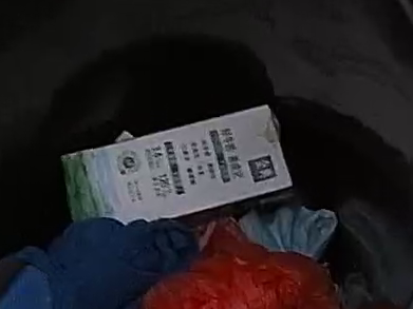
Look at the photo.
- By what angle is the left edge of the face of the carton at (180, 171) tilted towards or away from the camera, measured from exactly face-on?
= away from the camera by 6 deg
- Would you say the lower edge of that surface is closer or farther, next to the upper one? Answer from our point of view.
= closer
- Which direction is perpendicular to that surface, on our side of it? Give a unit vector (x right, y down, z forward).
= x=-0.07, y=-0.29, z=-0.96
